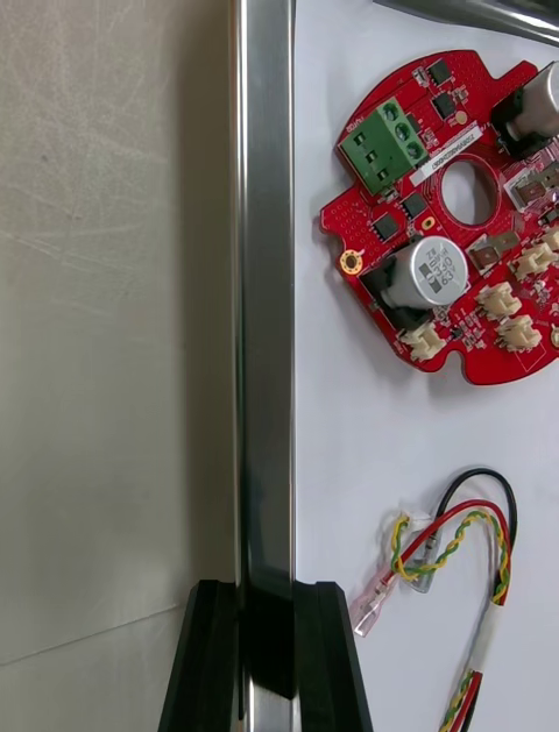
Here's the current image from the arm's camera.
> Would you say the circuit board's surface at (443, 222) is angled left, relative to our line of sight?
Nope.
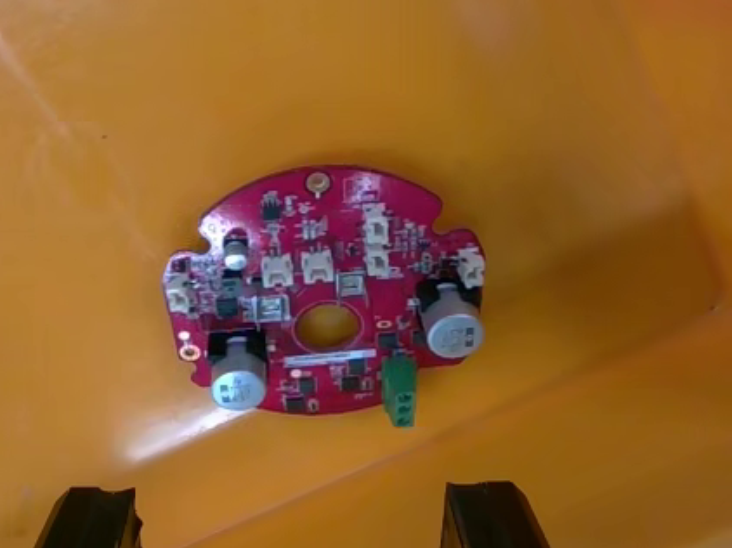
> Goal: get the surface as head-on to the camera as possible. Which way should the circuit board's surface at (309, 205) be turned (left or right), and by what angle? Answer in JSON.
{"turn": "left", "degrees": 4}
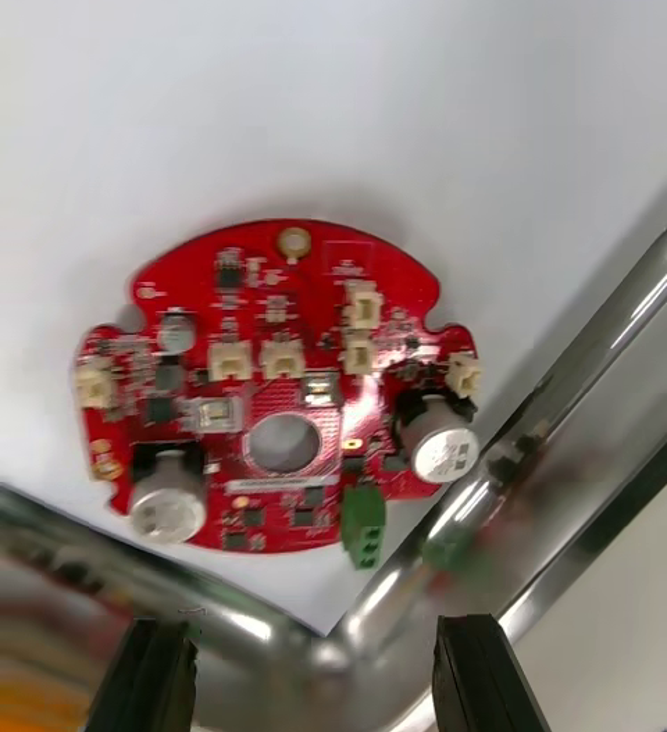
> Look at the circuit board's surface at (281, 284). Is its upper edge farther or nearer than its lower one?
Nearer.
